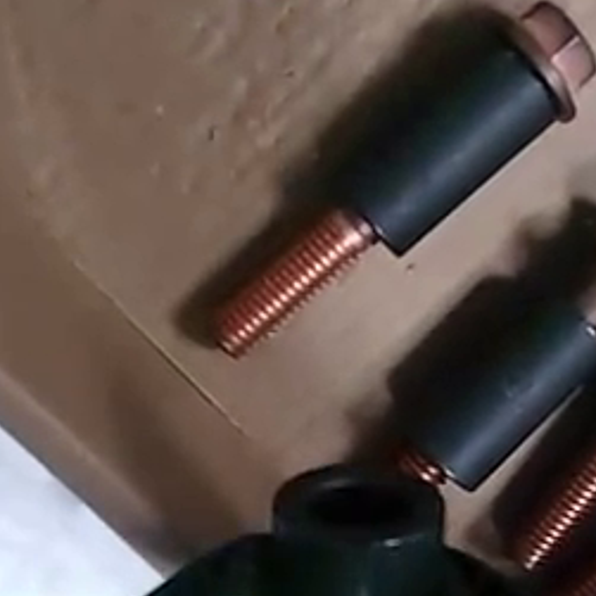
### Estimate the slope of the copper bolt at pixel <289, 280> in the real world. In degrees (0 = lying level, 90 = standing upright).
5°

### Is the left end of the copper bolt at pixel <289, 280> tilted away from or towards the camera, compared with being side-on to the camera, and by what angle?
away from the camera by 9°

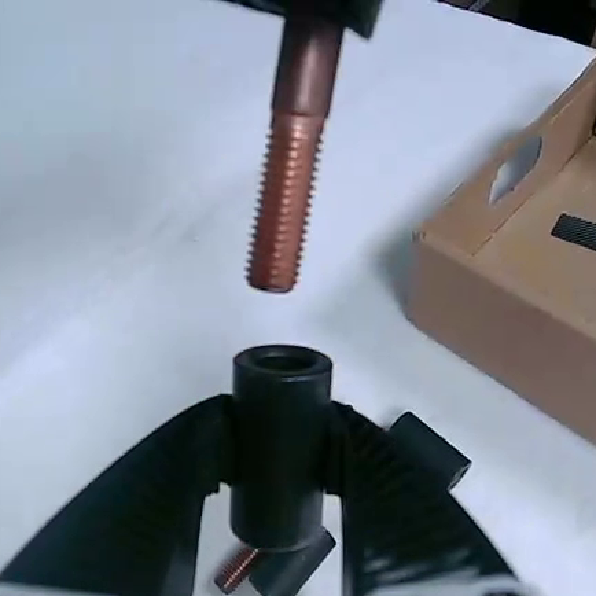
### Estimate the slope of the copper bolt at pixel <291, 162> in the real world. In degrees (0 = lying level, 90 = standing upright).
44°

